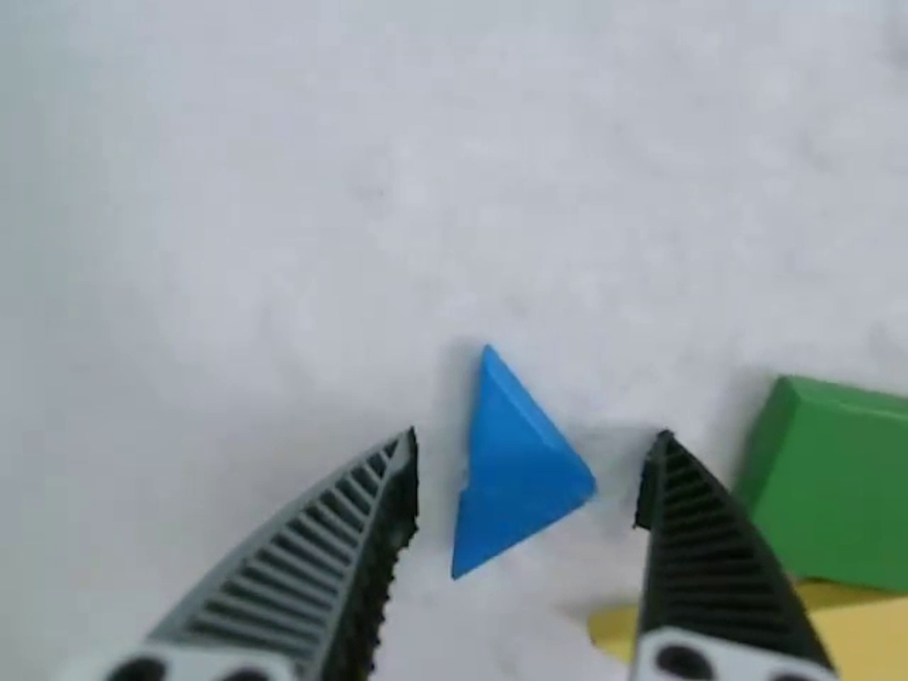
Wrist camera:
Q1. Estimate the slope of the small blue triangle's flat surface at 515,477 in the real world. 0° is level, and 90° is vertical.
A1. 3°

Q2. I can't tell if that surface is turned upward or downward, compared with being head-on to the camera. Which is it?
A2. down

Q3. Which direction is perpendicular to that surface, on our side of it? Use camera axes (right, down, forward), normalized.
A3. x=-0.13, y=0.31, z=-0.94

